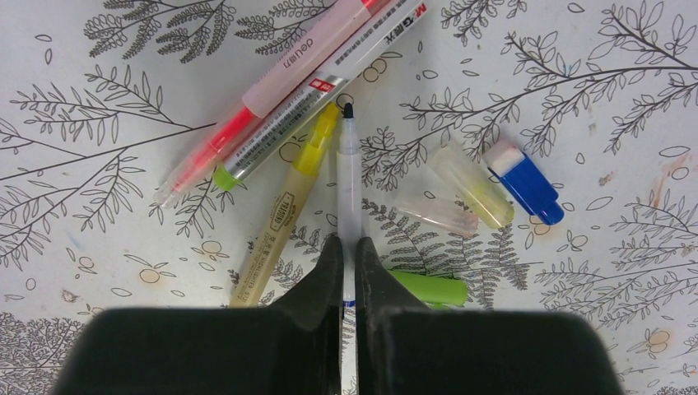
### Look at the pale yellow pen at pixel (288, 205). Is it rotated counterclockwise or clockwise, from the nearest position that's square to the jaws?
CW

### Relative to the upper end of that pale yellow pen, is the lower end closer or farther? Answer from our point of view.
farther

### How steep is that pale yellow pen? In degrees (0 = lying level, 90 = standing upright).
0°

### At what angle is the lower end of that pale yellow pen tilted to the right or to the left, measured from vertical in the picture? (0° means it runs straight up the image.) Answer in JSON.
{"direction": "left", "degrees": 26}

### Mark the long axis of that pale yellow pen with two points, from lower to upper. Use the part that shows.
(238, 310) and (336, 105)

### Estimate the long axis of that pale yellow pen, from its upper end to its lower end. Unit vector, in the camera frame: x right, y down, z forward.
[-0.45, 0.81, 0.38]

